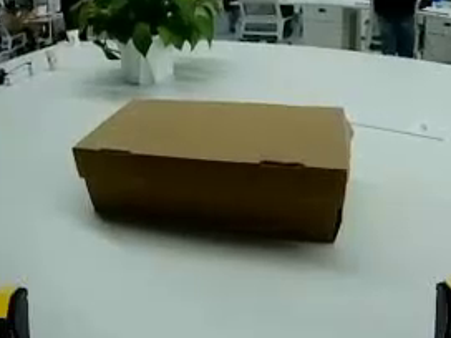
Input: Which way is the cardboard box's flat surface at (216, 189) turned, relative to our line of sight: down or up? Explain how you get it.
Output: Normal (right, down, forward): x=-0.26, y=0.53, z=-0.81
Result: Down
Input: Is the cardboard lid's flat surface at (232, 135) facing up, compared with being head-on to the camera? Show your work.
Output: Normal (right, down, forward): x=-0.07, y=-0.85, z=-0.52
Result: Yes
